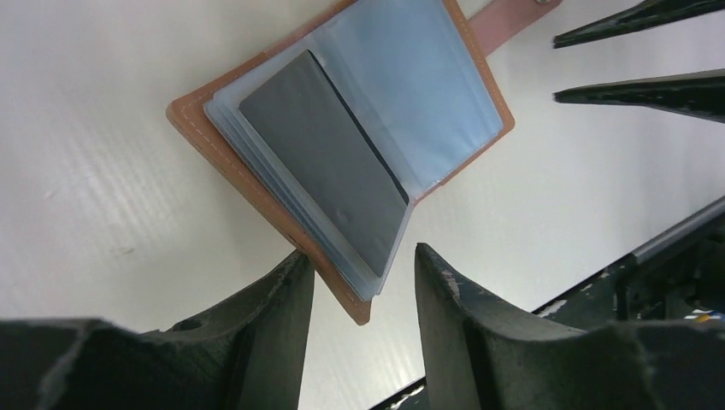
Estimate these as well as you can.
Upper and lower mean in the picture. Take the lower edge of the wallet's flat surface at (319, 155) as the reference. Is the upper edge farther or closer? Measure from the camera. Farther
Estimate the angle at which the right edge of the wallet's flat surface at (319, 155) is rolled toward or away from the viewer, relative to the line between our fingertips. Away by 37 degrees
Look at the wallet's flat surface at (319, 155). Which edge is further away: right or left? Right
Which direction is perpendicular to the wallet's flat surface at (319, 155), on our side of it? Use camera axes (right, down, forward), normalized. [0.59, -0.09, -0.80]
